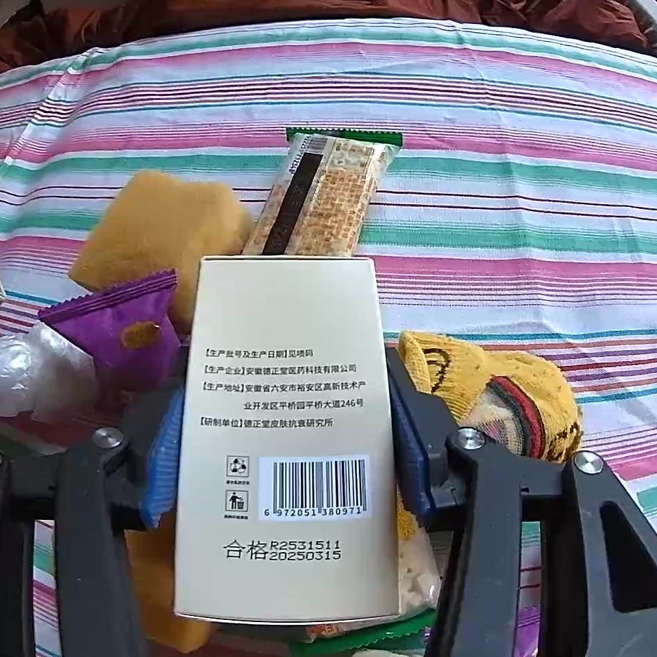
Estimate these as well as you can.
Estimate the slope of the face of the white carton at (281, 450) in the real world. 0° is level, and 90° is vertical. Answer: 9 deg
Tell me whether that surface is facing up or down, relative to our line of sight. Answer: up
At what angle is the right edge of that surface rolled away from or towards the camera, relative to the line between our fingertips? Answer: 2 deg towards the camera
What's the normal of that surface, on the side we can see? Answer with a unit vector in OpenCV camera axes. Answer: [0.05, -0.47, -0.88]
